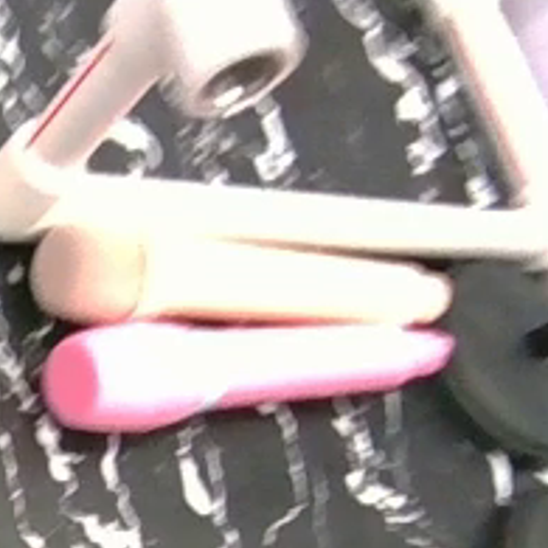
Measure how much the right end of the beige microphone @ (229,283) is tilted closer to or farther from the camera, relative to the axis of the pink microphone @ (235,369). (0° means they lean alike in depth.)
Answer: closer to the camera by 3 degrees
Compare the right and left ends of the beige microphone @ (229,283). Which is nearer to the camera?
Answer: the left end
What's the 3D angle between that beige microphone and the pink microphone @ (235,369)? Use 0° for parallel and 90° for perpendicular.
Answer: 5 degrees
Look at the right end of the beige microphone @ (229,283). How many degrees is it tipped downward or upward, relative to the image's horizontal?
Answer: downward by 4 degrees
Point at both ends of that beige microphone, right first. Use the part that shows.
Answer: (449,298) and (31,270)
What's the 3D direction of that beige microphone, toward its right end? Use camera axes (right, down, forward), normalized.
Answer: [0.65, 0.08, 0.76]
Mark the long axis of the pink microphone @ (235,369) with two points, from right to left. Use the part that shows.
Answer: (451,354) and (42,382)
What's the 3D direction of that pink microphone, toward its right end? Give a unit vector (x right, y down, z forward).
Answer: [0.61, 0.02, 0.79]
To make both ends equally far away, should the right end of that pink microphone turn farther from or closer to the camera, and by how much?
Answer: turn it closer to the camera by 52 degrees
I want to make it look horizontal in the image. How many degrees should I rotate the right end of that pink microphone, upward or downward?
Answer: turn it downward by 4 degrees
